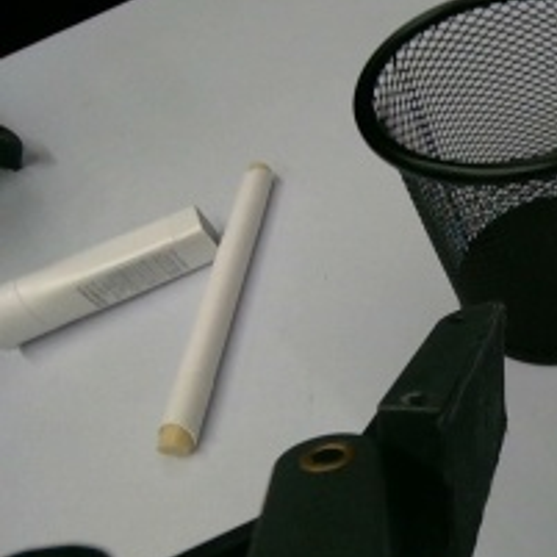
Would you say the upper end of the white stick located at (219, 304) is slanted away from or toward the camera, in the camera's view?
away from the camera
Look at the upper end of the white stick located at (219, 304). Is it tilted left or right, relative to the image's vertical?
right
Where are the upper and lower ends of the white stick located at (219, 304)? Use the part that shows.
(262, 164) and (173, 455)
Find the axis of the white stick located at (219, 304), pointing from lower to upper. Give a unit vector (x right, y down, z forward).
(0.18, -0.79, 0.59)
